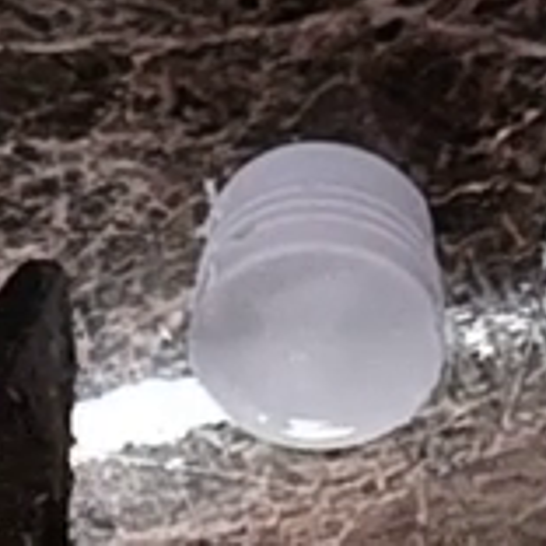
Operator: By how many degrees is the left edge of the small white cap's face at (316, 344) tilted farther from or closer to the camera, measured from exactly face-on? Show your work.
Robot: Normal (right, down, forward): (-0.05, 0.34, -0.94)
Result: 1° farther from the camera
